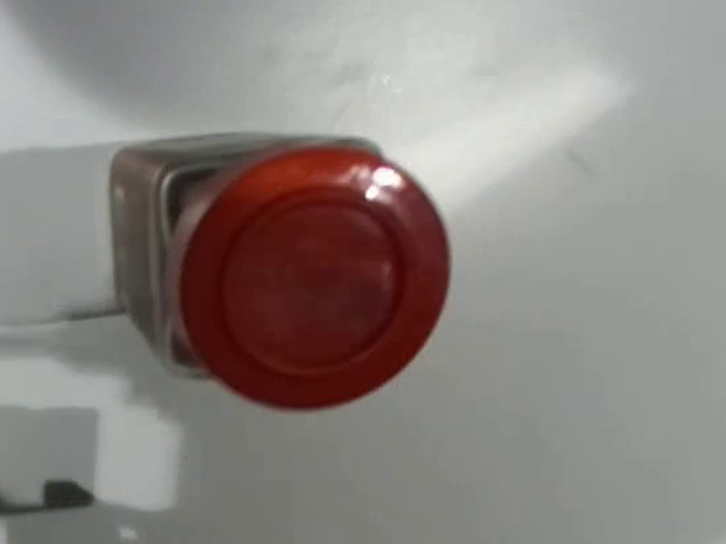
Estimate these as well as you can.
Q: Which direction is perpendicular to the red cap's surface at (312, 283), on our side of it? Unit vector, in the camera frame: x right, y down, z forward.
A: x=0.27, y=0.28, z=-0.92
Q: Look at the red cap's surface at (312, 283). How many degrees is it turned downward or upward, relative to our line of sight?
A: Down by 17°
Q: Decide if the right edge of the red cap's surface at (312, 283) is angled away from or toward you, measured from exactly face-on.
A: Away
